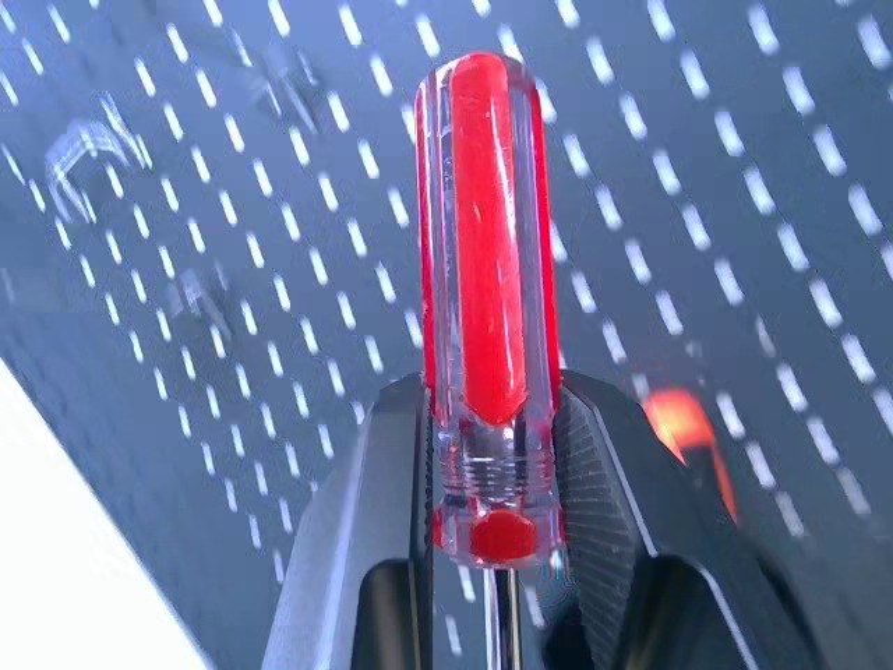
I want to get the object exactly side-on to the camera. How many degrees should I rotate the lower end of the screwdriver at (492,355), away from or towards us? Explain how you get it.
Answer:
Ends: lower (504,669); upper (479,52)
Axis, upper to lower (right, down, forward): [0.04, 1.00, -0.05]
Result: Turn it away from us by 1 deg.
